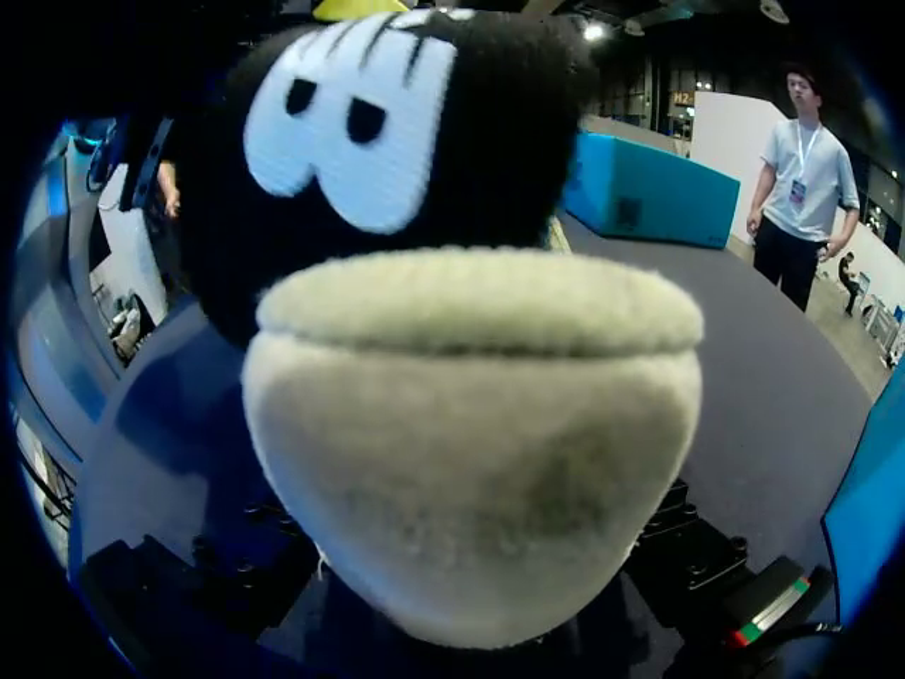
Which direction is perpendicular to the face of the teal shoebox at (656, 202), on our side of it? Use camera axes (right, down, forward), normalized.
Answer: (0.08, 0.64, -0.77)
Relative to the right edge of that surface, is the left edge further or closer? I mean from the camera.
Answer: Closer.
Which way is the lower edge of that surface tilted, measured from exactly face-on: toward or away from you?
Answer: Away from me.
